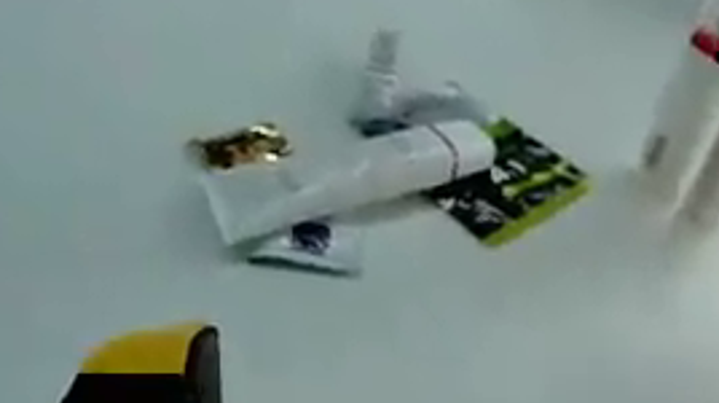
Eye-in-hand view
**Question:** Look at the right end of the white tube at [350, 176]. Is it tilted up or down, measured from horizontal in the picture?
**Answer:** up

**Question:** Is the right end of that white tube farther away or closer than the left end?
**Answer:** farther away

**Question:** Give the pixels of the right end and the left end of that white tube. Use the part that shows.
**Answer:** [491, 137] and [211, 214]

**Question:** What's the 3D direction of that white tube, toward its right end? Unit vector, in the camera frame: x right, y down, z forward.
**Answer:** [0.90, -0.27, 0.35]

